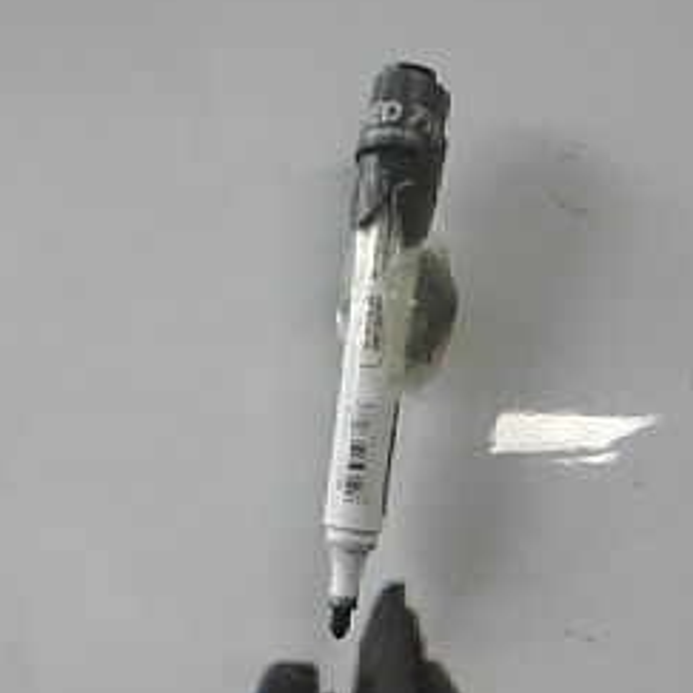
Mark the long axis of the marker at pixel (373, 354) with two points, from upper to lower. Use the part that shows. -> (406, 63) and (341, 637)
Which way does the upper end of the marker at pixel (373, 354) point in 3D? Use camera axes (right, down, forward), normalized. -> [0.11, -0.98, -0.19]
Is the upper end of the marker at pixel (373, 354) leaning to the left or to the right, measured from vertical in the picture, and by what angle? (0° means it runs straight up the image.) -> right by 6°
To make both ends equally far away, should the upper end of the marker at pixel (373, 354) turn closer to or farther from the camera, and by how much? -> turn it farther from the camera by 12°
